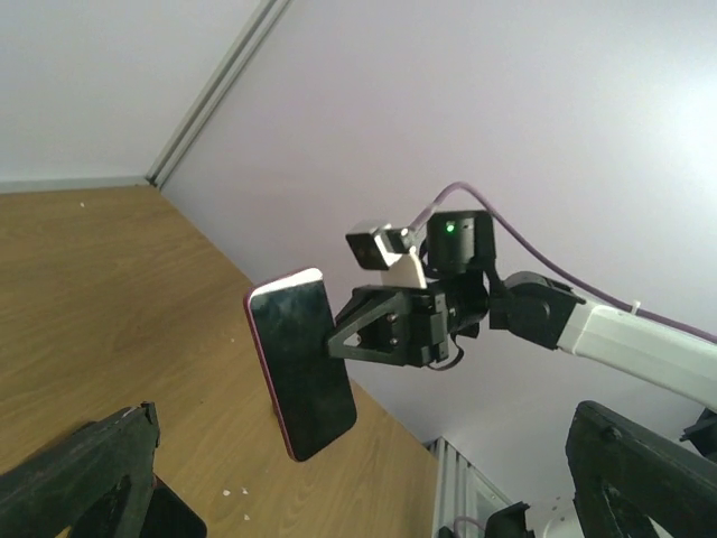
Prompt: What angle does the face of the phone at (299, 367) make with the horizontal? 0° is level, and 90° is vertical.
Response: 50°

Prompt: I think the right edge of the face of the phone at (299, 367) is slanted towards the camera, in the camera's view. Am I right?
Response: nope

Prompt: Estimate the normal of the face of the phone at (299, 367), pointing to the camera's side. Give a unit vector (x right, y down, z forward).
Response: (0.65, 0.03, -0.76)

